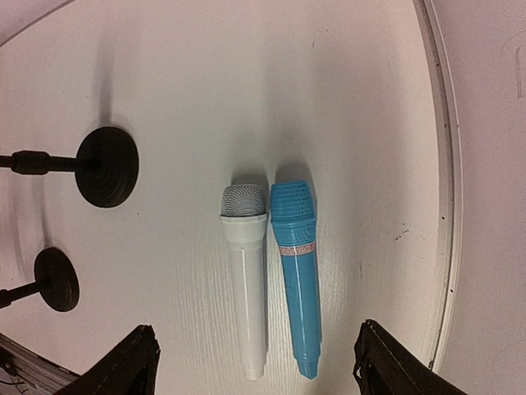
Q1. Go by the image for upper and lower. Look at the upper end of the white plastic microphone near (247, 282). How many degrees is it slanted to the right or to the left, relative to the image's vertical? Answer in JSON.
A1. {"direction": "left", "degrees": 5}

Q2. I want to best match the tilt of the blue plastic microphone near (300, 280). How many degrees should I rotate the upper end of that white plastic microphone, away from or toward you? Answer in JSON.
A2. {"turn": "away", "degrees": 3}

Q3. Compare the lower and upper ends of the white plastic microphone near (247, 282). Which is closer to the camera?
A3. Upper.

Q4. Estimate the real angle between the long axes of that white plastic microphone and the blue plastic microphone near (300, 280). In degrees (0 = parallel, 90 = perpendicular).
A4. 5 degrees.

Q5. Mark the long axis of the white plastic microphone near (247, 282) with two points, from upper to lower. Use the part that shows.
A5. (239, 184) and (257, 379)

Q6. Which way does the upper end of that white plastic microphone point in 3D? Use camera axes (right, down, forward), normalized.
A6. (-0.06, -0.99, -0.16)

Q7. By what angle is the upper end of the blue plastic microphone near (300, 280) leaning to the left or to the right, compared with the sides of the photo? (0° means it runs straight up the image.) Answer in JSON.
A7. {"direction": "left", "degrees": 6}

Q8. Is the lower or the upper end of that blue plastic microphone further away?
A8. Lower.

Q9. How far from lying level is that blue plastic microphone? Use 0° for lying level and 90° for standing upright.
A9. 5 degrees.

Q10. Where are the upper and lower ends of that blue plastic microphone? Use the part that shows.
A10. (287, 182) and (310, 379)

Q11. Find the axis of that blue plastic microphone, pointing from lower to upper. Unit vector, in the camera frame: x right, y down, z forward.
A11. (-0.15, -0.98, -0.11)

